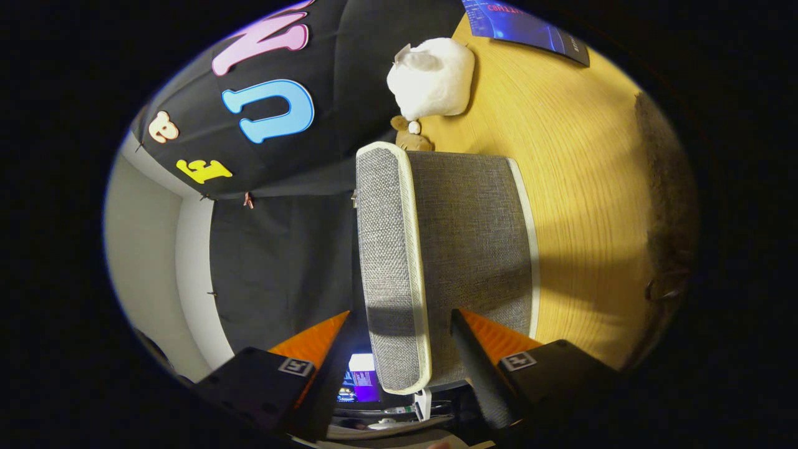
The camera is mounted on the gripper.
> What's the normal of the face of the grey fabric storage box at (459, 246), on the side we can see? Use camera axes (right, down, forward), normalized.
x=0.26, y=-0.18, z=-0.95
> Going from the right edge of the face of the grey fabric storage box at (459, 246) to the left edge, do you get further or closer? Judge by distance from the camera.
closer
